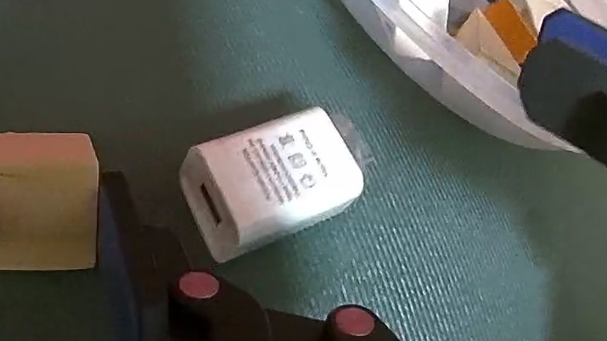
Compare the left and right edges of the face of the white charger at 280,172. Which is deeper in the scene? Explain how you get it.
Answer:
Normal (right, down, forward): (0.42, -0.43, -0.80)
Result: Right
